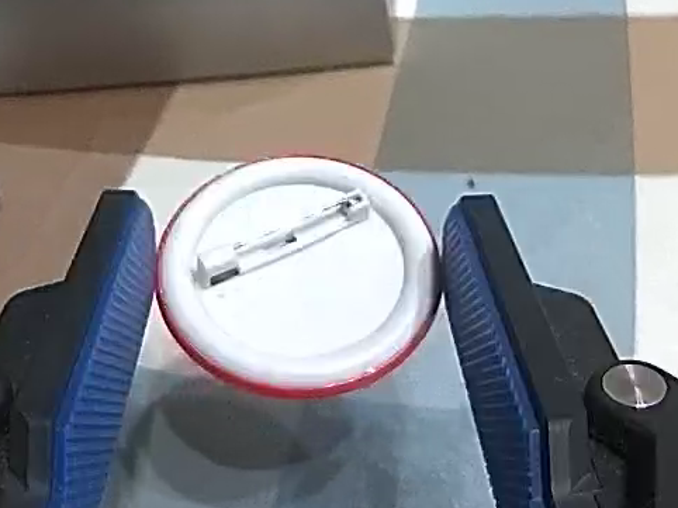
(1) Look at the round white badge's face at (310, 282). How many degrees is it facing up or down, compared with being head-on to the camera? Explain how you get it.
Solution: Normal (right, down, forward): (-0.01, -0.49, -0.87)
Result: 27 deg up.
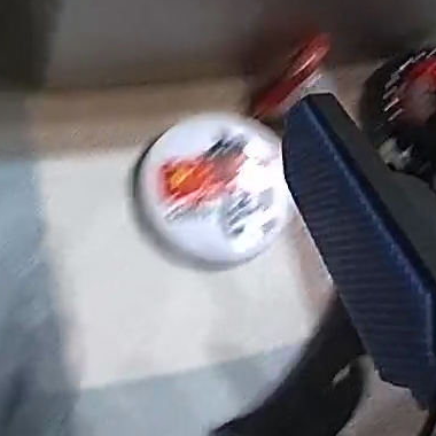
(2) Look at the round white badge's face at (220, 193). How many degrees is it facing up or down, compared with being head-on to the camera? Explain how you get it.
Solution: Normal (right, down, forward): (0.37, -0.20, -0.90)
Result: 15 deg up.
